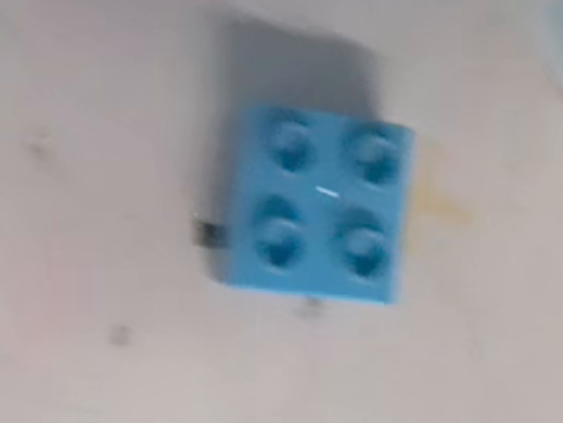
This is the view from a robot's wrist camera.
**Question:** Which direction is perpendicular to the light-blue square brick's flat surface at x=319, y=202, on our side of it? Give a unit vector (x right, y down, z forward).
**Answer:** x=0.19, y=0.07, z=-0.98

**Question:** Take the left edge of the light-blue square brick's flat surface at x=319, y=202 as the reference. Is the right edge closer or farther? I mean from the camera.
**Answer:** Farther

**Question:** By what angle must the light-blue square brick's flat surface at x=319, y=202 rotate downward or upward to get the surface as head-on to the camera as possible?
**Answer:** Turn it 4° up

